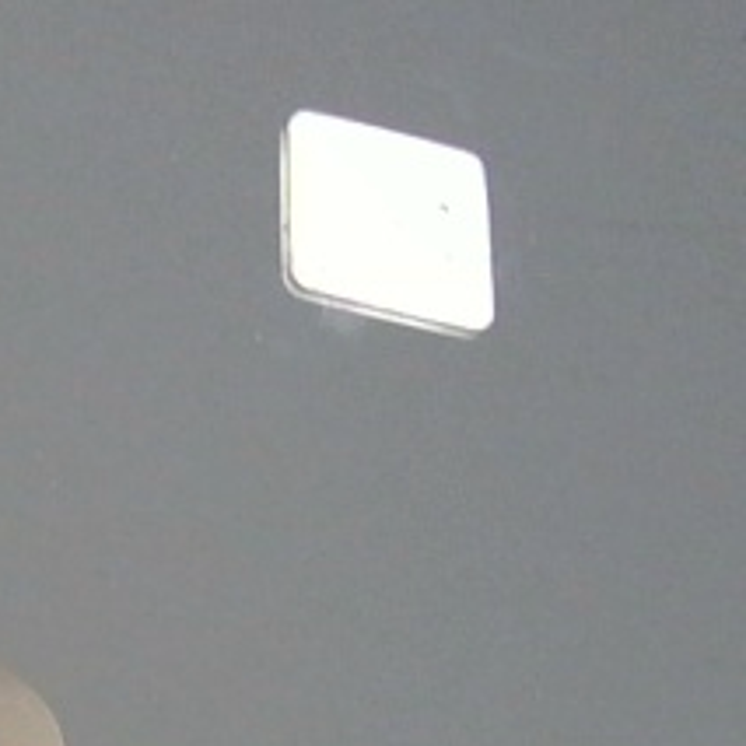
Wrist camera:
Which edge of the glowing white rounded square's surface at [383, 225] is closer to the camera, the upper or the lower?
Lower.
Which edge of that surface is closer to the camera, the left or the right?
Left.
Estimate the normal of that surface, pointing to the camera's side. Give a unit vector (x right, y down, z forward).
(0.55, -0.57, -0.61)
